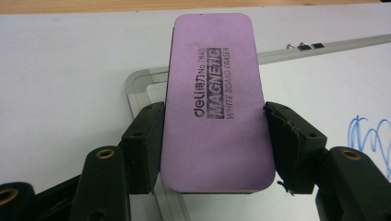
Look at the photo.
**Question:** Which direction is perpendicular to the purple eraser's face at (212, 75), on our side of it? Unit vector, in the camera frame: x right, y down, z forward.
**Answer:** [0.01, -0.40, -0.92]

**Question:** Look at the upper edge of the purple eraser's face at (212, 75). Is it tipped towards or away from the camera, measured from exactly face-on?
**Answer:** Away from the camera.

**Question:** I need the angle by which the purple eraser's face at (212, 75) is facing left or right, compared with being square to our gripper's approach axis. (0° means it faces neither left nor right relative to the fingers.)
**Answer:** Right by 1 degree.

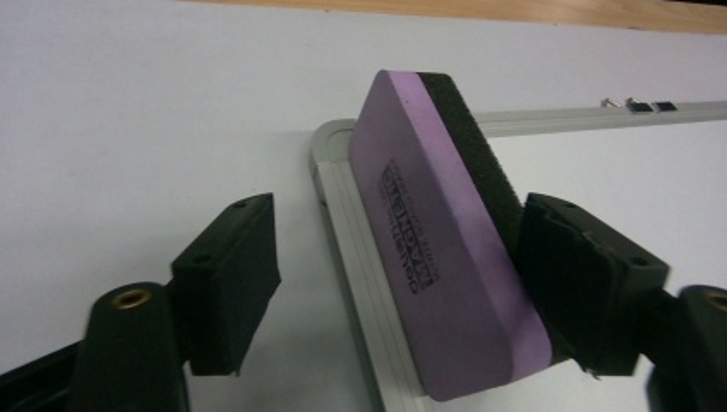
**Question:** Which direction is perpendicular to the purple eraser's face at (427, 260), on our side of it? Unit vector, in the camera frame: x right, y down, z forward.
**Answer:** [-0.91, 0.09, -0.41]

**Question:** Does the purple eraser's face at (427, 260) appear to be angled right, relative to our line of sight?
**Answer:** Nope.

